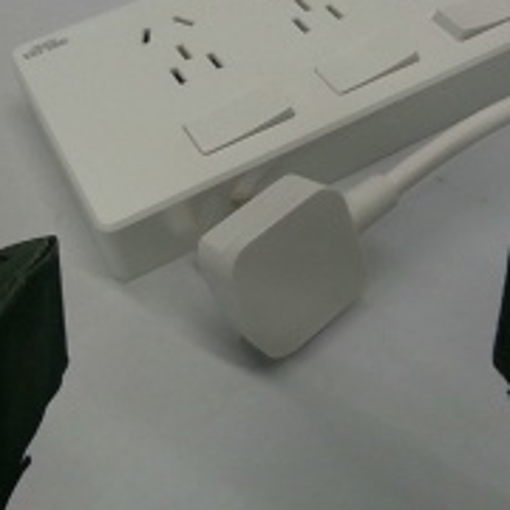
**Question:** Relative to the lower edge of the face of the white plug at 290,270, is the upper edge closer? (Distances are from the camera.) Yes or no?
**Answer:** Yes.

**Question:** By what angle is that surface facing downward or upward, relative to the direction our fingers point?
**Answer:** 3° downward.

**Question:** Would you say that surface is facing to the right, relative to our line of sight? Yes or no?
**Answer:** Yes.

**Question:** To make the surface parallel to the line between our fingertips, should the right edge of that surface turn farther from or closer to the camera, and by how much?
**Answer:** Turn it 31° closer to the camera.

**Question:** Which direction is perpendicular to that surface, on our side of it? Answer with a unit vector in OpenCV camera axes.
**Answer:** (0.55, 0.34, -0.76)

